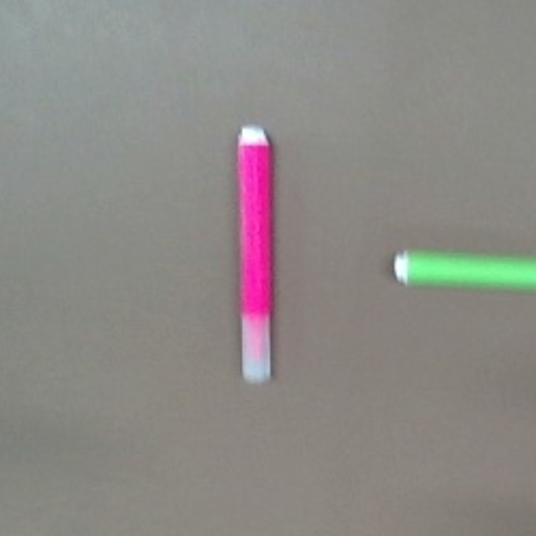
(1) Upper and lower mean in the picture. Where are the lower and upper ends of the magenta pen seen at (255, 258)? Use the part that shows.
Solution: (256, 382) and (255, 127)
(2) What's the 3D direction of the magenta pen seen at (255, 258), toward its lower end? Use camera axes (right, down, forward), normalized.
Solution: (-0.01, 0.99, 0.14)
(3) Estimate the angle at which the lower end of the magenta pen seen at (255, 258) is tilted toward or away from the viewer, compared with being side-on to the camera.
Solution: Away from the viewer by 8 deg
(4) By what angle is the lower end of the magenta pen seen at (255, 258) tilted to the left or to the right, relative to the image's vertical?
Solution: 0 deg
